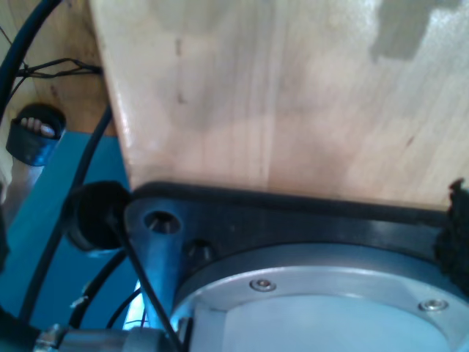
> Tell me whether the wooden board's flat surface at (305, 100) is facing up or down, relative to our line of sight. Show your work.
Normal (right, down, forward): (-0.12, 0.71, -0.70)
Result: down
